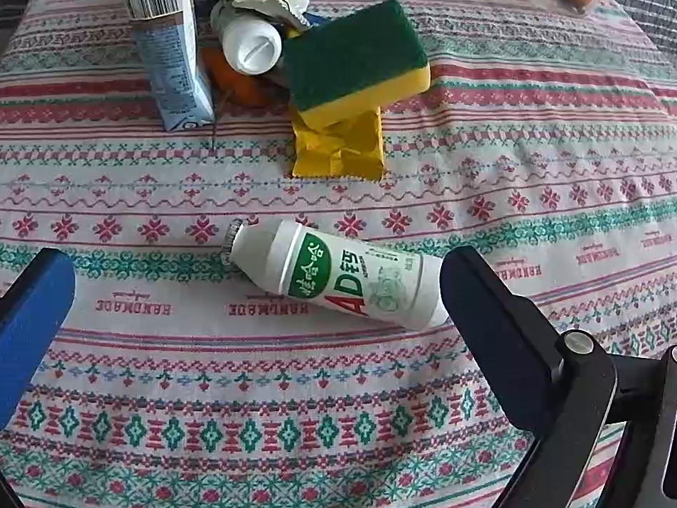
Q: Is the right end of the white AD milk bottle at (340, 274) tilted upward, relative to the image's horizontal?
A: nope
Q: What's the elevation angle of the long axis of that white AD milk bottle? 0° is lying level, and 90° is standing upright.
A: 1°
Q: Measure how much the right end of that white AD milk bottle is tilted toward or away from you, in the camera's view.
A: away by 1°
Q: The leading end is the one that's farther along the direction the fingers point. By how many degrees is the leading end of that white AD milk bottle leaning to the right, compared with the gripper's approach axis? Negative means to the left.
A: -72
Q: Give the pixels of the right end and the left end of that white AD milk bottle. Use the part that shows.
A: (457, 303) and (225, 238)
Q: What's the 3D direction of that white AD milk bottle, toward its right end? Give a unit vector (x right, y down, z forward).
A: x=0.96, y=0.28, z=-0.01
